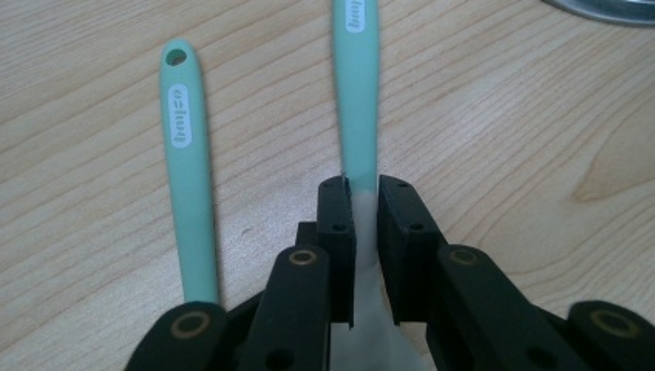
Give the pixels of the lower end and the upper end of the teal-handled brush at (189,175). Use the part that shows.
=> (200,305) and (178,39)
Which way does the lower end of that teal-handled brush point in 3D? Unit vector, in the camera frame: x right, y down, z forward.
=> (0.17, 0.96, -0.22)
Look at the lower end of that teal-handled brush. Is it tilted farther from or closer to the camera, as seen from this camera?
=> Closer to the camera
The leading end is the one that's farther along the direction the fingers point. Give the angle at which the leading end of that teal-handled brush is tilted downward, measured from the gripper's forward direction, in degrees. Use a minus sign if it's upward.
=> -60
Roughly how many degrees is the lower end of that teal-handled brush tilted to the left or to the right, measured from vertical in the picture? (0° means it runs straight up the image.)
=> To the right by 5 degrees
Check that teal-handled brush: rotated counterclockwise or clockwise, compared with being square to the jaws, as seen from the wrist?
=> Counterclockwise
